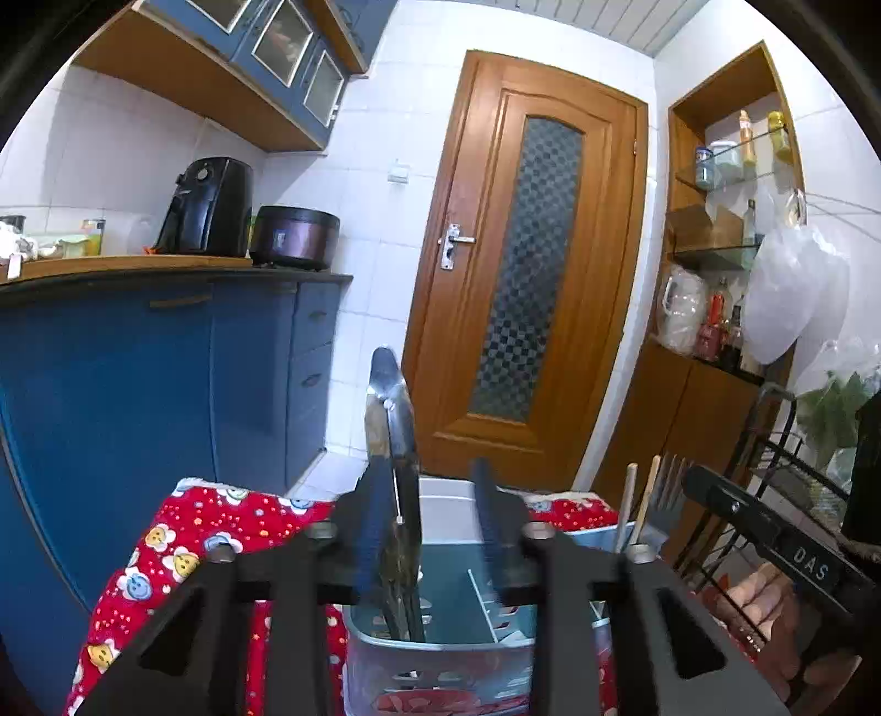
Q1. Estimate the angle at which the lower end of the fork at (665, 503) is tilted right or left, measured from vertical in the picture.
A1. 14 degrees left

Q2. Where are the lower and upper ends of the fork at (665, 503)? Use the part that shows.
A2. (652, 550) and (675, 455)

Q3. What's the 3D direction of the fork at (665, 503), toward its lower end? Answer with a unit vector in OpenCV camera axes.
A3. x=-0.20, y=0.96, z=-0.18

